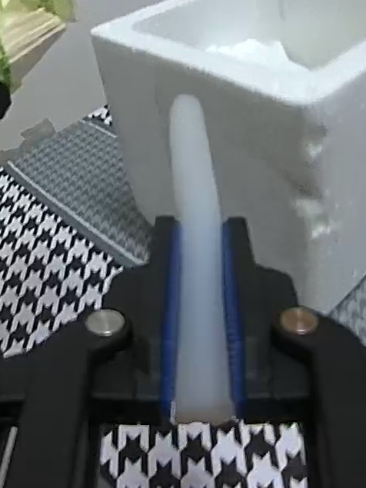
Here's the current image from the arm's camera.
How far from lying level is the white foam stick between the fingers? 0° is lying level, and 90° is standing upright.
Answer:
6°.
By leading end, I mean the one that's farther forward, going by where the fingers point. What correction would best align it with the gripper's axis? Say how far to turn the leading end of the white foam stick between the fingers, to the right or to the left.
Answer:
Turn it 3° to the right.
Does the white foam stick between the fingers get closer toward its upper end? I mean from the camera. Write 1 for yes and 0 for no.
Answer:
0
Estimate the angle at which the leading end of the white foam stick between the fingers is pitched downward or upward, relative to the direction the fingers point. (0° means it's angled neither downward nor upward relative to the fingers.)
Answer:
19° upward.
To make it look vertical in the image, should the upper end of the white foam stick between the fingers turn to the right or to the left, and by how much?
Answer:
Turn it 4° to the right.
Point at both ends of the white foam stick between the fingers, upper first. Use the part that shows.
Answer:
(188,94) and (209,423)
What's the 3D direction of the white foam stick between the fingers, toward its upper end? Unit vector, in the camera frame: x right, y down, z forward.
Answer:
(-0.02, -0.77, 0.64)
